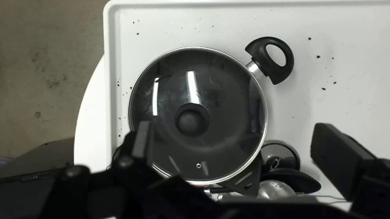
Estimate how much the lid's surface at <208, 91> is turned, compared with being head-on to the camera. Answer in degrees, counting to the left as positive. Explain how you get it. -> Normal (right, down, forward): x=-0.17, y=0.33, z=-0.93
Result: 8
